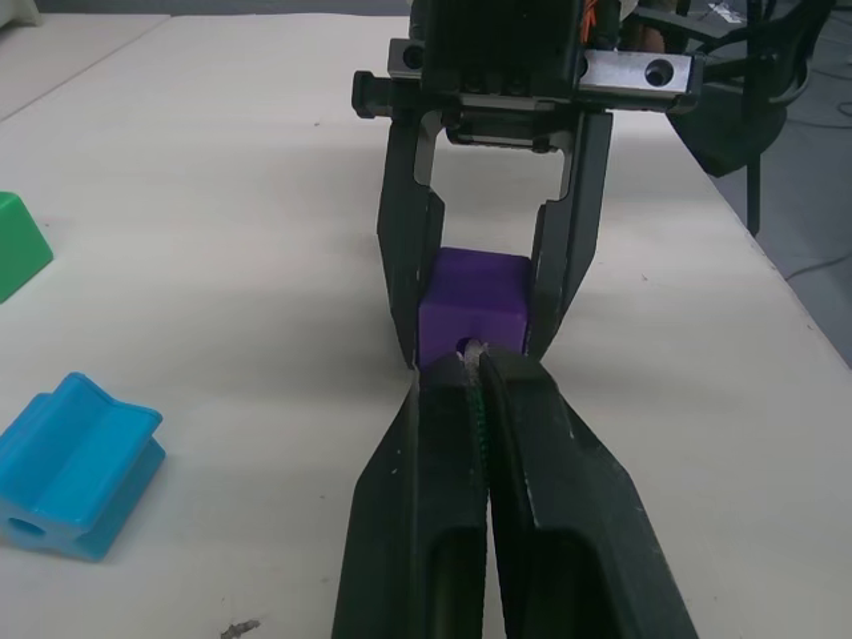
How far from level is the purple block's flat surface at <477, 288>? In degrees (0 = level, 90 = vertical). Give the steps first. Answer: Normal (right, down, forward): x=-0.01, y=-0.75, z=-0.66
Up: x=0.00, y=-0.74, z=-0.67
Result: 1 deg.
